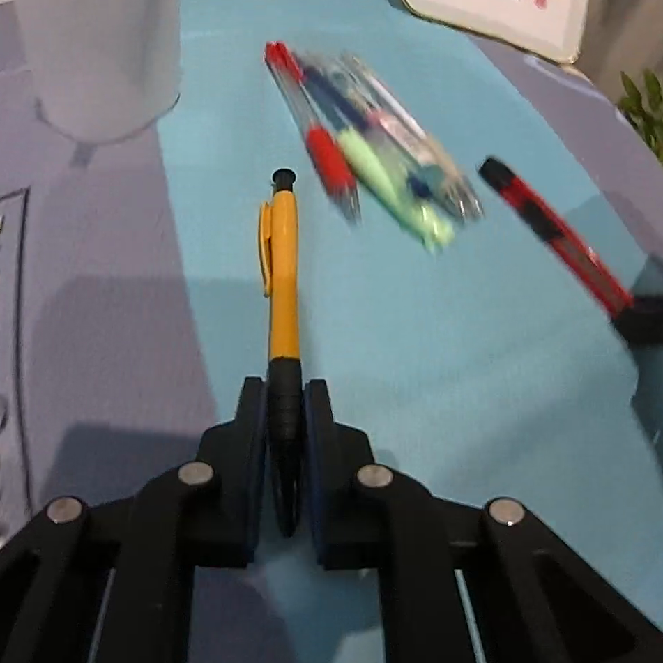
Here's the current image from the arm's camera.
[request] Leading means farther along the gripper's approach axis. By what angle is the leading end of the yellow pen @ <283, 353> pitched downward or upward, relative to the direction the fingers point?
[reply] up by 40°
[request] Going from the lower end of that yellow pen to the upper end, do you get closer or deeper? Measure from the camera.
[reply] deeper
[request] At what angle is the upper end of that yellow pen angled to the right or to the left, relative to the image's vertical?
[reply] left by 2°
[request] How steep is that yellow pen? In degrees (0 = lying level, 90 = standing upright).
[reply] 4°
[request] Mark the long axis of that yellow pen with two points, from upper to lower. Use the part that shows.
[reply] <277, 169> and <290, 535>
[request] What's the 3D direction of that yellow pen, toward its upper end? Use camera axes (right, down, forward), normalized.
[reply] x=-0.09, y=-0.88, z=0.47
